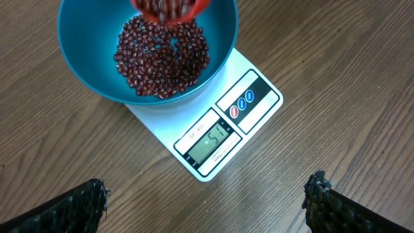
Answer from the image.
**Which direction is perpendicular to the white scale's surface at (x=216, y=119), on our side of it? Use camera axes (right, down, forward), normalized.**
[0.09, -0.11, -0.99]

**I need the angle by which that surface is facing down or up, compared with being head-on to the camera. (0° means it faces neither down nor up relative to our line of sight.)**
5 deg up

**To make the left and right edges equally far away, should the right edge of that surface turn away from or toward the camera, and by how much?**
Turn it 8 deg toward the camera

